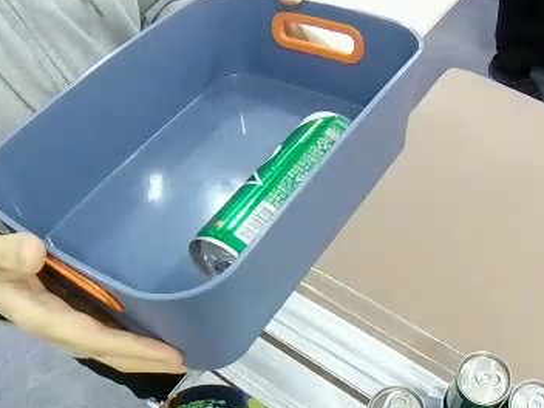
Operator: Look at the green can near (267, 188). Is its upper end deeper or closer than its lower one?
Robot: deeper
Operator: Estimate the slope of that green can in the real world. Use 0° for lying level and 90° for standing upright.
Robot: 2°
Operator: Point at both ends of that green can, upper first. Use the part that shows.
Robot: (336, 109) and (199, 269)
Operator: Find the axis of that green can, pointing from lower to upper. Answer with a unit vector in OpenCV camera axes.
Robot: x=0.55, y=-0.66, z=0.52
